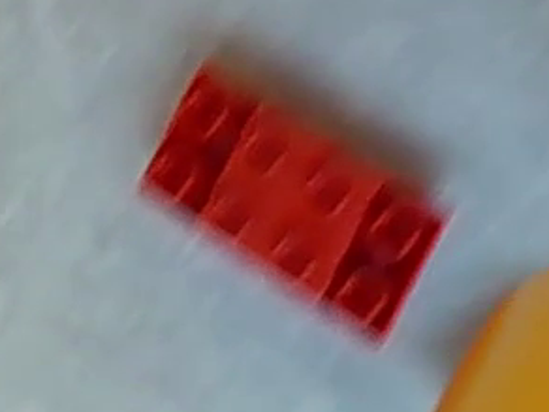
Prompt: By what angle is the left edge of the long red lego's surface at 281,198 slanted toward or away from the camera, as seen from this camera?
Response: away by 17°

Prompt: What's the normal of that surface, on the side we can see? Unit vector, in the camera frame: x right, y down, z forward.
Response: [-0.30, 0.02, -0.95]

